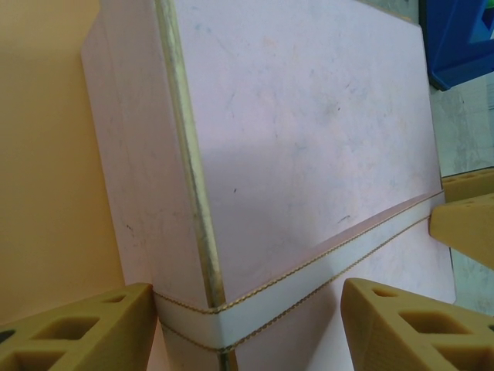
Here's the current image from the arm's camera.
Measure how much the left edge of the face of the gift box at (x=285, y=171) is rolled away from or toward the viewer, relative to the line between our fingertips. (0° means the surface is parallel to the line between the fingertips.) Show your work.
Normal (right, down, forward): (0.64, -0.06, -0.77)
Line between the fingertips: (1.00, 0.01, 0.00)
Result: 39 deg toward
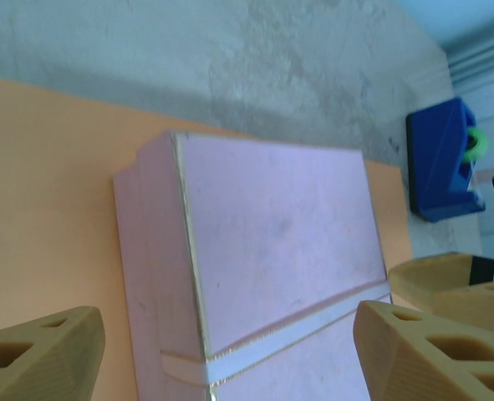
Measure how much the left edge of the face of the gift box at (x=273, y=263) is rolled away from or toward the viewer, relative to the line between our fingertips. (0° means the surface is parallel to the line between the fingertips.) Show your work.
Normal (right, down, forward): (0.67, -0.17, -0.72)
Line between the fingertips: (1.00, 0.01, 0.07)
Result: 38 deg toward
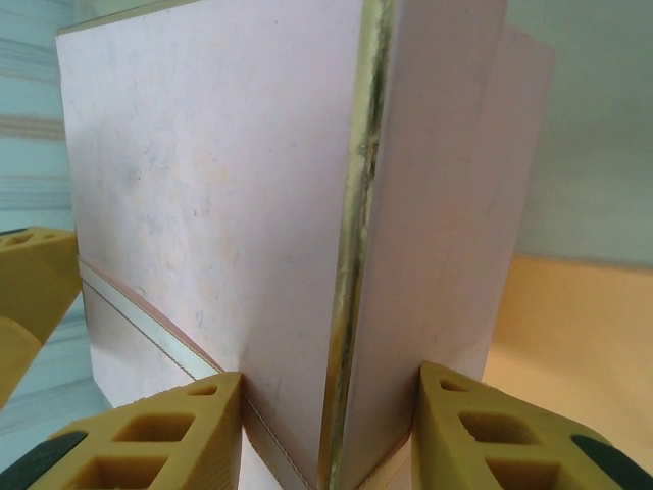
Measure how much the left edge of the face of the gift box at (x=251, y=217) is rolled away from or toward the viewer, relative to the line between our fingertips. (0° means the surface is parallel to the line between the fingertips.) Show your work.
Normal (right, down, forward): (-0.69, 0.16, -0.70)
Line between the fingertips: (1.00, 0.00, -0.01)
Result: 43 deg away
